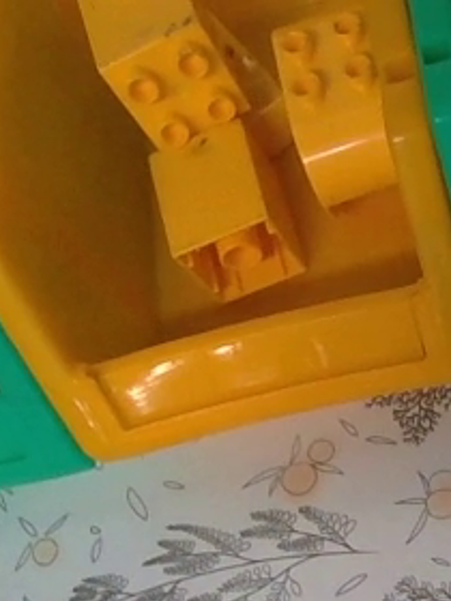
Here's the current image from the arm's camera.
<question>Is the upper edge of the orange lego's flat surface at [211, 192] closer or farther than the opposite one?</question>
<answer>farther</answer>
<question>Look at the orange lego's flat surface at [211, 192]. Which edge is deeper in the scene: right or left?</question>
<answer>the left edge</answer>
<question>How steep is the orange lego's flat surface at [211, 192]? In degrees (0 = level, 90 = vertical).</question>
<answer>1 deg</answer>
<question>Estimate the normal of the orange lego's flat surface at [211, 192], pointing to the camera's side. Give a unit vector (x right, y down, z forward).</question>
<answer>[-0.43, -0.43, -0.79]</answer>
